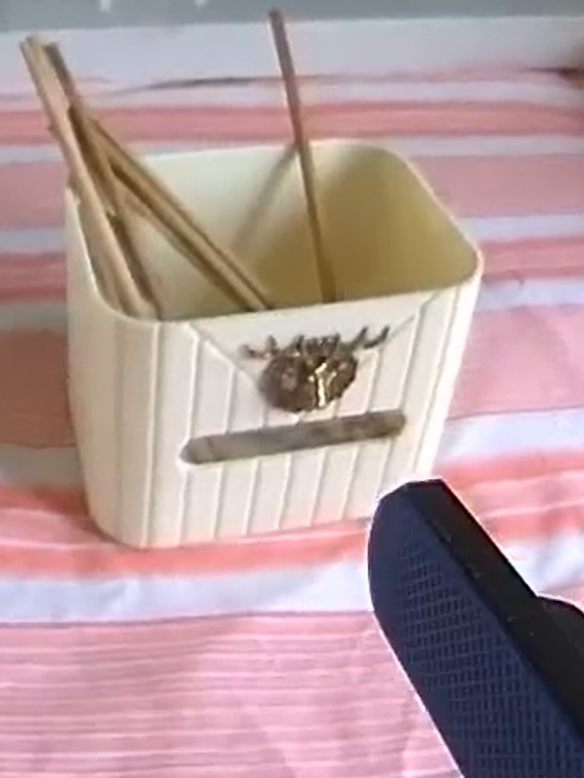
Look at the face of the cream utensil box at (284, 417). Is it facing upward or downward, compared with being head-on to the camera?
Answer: downward
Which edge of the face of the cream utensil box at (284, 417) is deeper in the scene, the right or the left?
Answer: the right edge
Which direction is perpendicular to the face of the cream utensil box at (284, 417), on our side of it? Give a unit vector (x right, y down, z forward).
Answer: [0.29, 0.65, -0.70]
